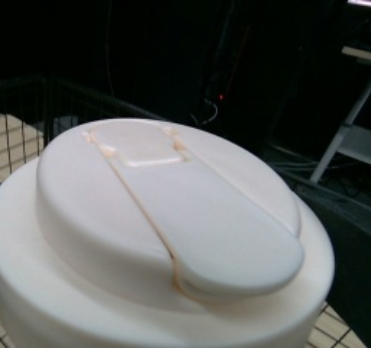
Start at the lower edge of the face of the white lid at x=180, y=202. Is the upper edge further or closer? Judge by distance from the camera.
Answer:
Further.
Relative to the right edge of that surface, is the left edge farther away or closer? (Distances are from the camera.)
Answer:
Closer.
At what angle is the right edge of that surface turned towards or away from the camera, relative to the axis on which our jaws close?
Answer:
Away by 4 deg.
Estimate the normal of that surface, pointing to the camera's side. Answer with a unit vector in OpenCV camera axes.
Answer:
[0.21, -0.80, -0.57]
